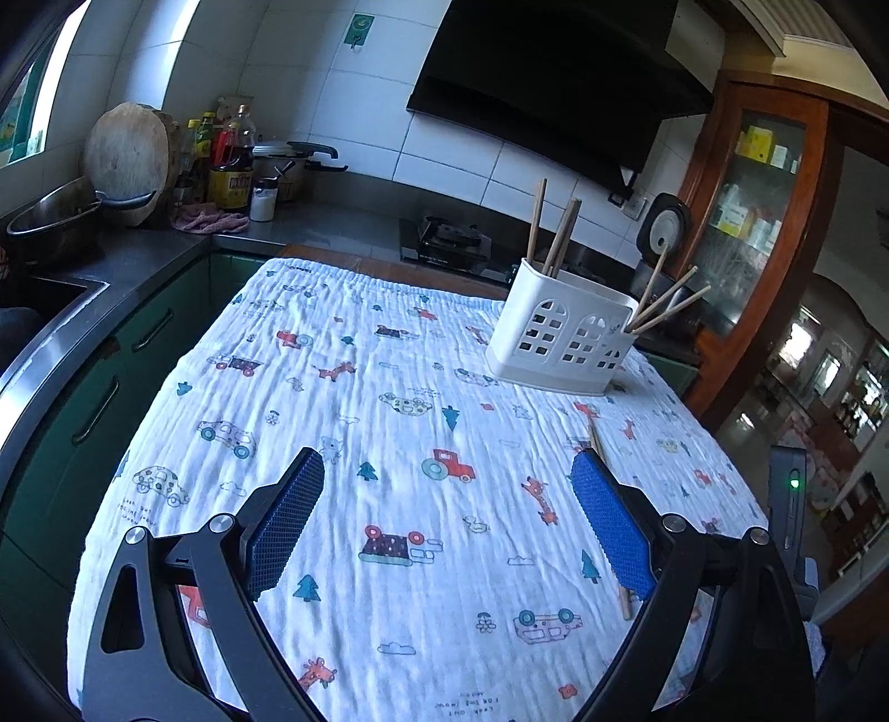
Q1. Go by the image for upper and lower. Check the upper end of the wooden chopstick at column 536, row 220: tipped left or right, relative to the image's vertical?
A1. right

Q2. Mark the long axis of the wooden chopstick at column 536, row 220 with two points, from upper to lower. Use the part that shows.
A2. column 542, row 177 and column 528, row 262

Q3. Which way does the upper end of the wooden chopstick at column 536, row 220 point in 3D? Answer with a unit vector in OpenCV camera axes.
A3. (0.14, -0.92, -0.38)

